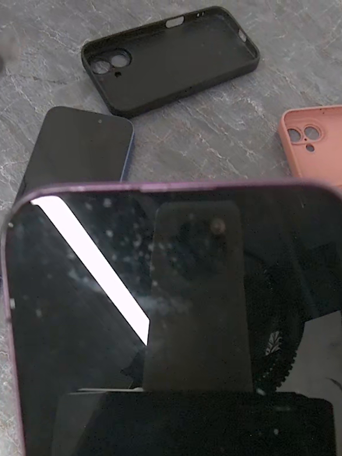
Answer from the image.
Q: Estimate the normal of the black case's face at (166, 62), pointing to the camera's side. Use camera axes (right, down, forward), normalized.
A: (0.05, -0.56, -0.83)
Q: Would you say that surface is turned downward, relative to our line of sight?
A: no
